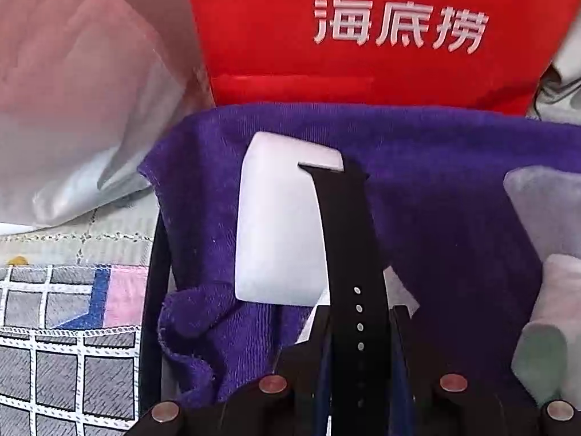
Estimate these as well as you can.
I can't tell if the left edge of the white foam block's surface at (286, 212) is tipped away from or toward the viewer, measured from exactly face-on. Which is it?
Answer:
Toward the viewer.
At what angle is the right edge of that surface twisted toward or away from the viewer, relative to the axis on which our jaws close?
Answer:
Away from the viewer by 24°.
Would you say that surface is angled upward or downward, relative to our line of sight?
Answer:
Upward.
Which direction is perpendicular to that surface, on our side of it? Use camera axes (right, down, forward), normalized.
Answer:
[0.25, -0.43, -0.86]
